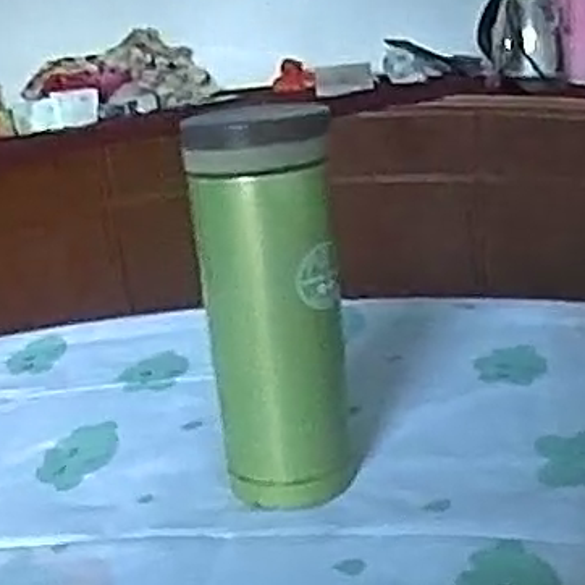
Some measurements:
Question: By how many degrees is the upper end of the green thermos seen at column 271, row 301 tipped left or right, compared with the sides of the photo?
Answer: 5 deg left

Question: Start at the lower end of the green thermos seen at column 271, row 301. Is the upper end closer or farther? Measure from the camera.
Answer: closer

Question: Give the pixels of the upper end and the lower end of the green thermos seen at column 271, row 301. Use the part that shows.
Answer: column 253, row 96 and column 291, row 510

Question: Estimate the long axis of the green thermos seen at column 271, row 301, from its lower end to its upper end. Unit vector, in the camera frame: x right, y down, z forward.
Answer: (-0.08, -0.95, -0.31)

